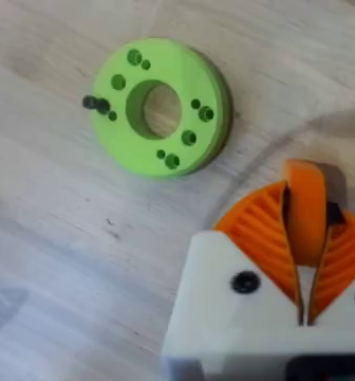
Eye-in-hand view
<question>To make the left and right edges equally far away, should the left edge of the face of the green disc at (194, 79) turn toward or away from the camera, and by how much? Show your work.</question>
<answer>Normal (right, down, forward): x=-0.42, y=0.15, z=-0.89
Result: Turn it 22° toward the camera</answer>
